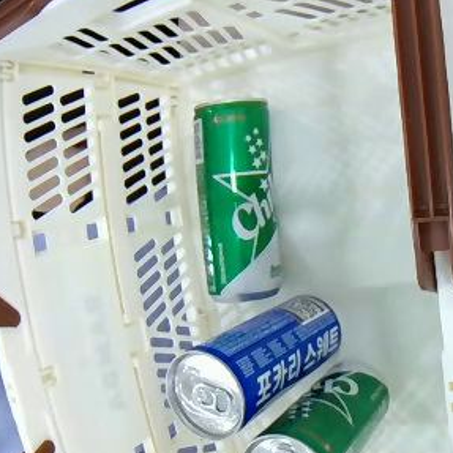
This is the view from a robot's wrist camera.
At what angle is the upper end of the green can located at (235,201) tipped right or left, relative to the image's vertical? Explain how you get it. Ends: upper (227,101); lower (247,300)
Result: left by 6 degrees
